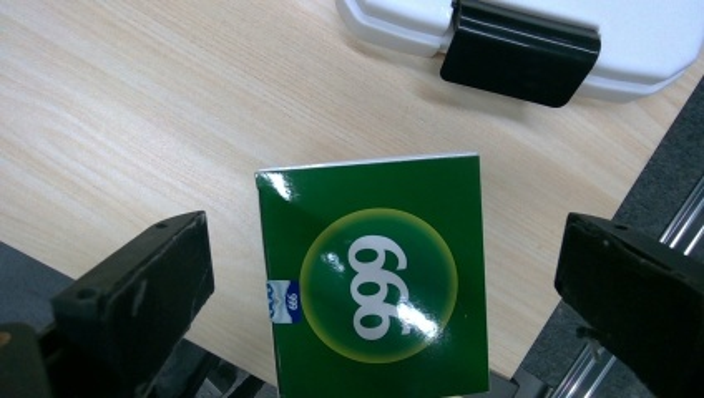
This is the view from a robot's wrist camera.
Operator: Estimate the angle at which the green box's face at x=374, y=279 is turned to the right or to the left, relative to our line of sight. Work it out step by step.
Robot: Normal (right, down, forward): x=0.03, y=0.09, z=-1.00
Result: To the right by 6 degrees
